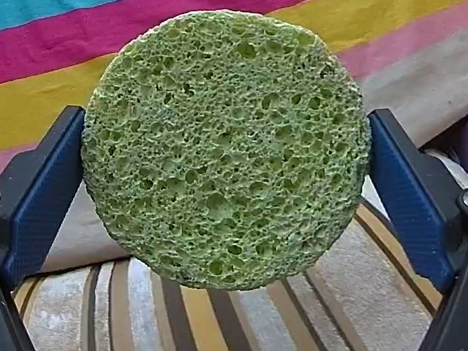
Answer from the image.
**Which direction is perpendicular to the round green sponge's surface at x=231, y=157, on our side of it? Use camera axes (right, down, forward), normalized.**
x=0.01, y=0.04, z=-1.00

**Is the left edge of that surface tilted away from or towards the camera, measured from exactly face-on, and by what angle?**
0 degrees.

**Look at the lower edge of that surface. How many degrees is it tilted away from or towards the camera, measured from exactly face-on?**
0 degrees.

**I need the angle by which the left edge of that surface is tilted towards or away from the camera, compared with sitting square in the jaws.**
1 degree away from the camera.

